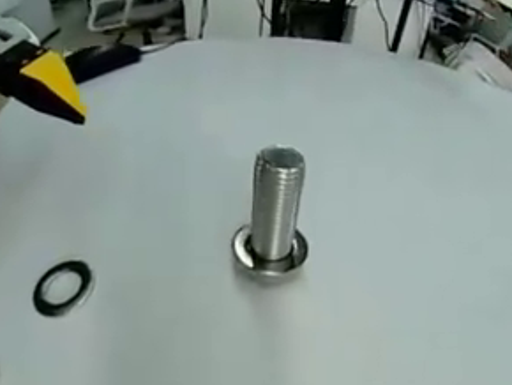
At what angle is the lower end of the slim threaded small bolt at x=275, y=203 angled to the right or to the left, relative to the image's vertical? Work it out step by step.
Ends: lower x=268, y=260; upper x=281, y=146
Result: left by 7 degrees
